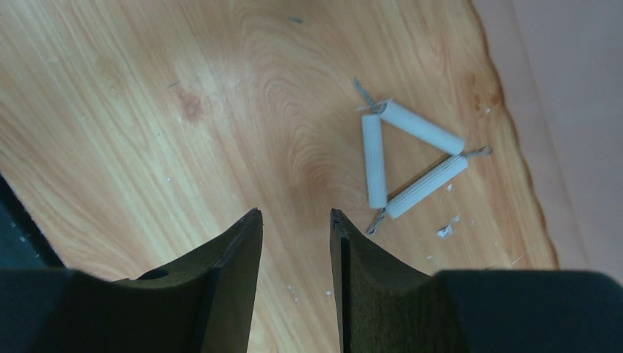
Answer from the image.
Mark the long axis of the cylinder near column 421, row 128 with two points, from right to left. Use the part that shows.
column 462, row 149 and column 383, row 109

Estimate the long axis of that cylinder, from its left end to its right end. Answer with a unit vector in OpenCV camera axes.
[0.89, 0.38, 0.24]

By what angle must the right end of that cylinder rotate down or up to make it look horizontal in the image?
Turn it 27 degrees up.

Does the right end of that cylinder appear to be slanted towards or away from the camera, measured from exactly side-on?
Away.

